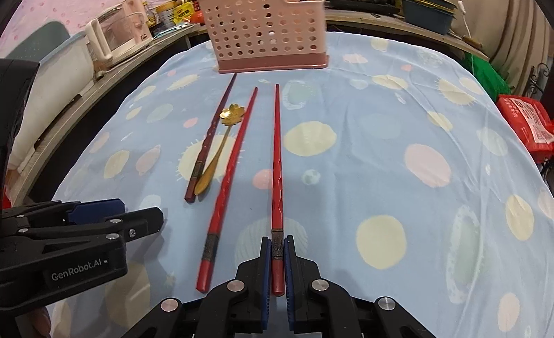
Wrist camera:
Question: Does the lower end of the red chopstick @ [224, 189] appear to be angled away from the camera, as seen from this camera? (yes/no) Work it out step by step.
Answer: Ends: lower [202, 293]; upper [256, 87]
Axis, upper to lower (right, down, forward): (-0.08, 0.74, -0.67)
Result: No

